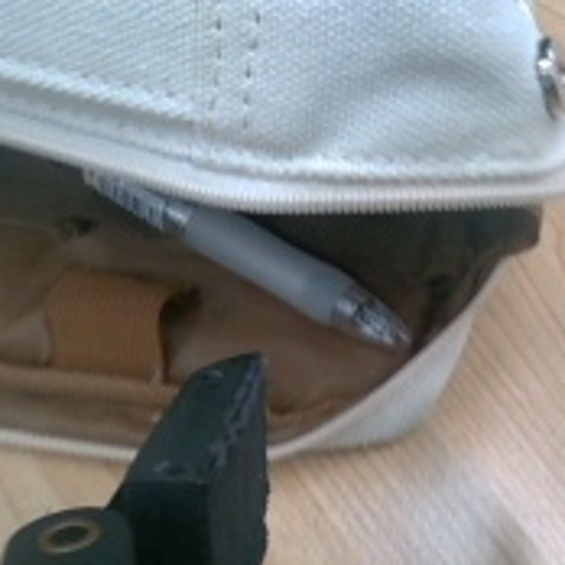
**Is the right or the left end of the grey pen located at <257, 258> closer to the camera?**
Right.

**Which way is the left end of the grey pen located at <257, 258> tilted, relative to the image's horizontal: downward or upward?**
Up.

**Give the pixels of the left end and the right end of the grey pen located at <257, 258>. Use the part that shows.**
<87, 170> and <411, 338>

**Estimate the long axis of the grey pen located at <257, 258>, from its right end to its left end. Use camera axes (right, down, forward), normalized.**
x=-0.83, y=-0.43, z=0.35

